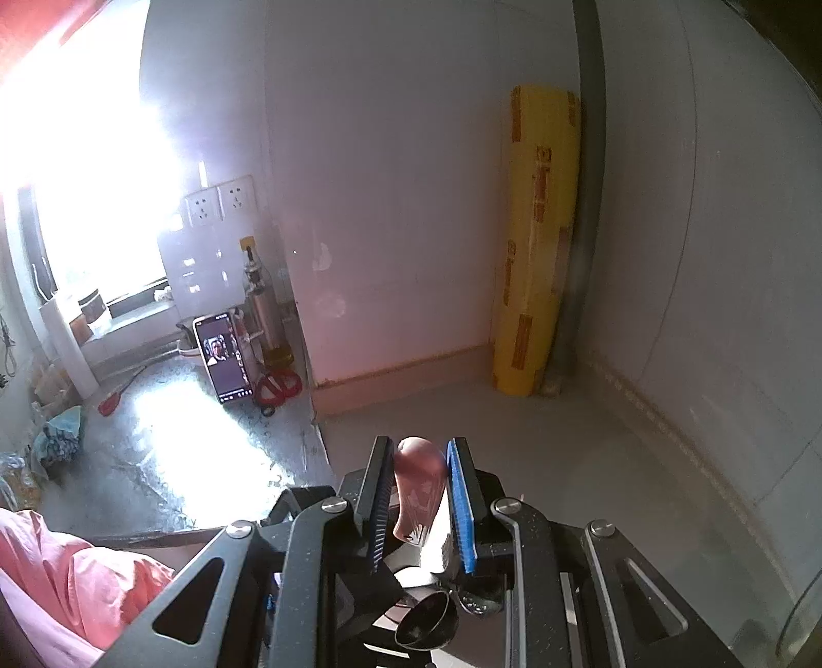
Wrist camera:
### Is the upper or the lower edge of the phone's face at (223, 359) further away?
The lower edge.

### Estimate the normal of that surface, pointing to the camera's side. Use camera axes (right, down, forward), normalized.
(0.36, 0.14, -0.92)

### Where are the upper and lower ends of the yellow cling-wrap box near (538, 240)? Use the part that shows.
(544, 86) and (512, 394)

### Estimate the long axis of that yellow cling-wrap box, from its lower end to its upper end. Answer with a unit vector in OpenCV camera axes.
(-0.04, -0.85, -0.53)

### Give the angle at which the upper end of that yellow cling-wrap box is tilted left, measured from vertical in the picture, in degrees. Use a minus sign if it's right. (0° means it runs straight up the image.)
-6

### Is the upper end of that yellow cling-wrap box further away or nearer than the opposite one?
Nearer.

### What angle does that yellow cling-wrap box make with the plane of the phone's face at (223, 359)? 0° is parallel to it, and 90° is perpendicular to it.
21 deg.

